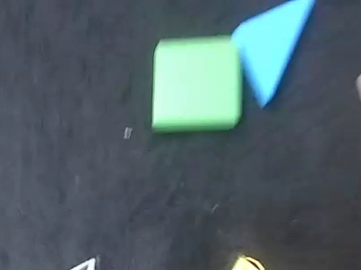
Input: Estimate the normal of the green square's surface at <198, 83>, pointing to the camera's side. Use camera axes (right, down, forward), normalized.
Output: x=-0.06, y=-0.27, z=-0.96
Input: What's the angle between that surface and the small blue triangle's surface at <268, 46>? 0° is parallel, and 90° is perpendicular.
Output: 1°.
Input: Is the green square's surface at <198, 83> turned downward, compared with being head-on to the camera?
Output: Nope.
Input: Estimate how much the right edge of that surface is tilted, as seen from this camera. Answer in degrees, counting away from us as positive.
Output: -1
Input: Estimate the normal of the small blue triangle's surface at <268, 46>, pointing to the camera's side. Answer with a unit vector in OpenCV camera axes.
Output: x=-0.05, y=-0.29, z=-0.96
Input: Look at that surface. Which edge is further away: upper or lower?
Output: The upper edge.
